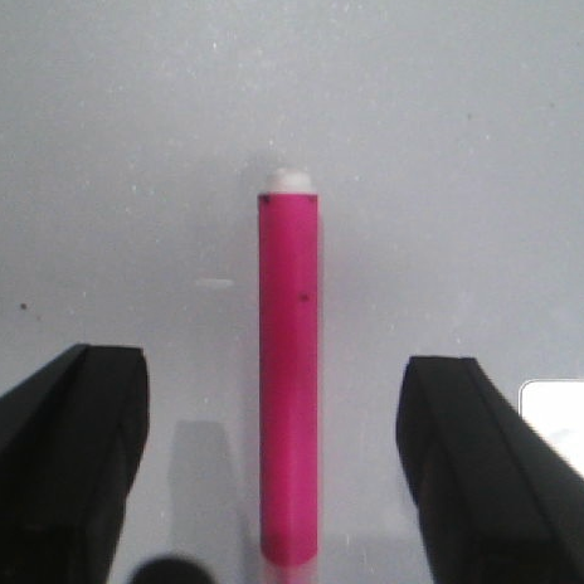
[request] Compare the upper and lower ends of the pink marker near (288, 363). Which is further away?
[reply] lower
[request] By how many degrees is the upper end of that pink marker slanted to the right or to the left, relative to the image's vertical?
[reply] 0 deg
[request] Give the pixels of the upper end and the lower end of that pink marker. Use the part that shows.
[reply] (288, 170) and (287, 583)
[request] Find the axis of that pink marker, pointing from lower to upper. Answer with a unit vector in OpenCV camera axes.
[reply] [0.00, -0.99, -0.11]
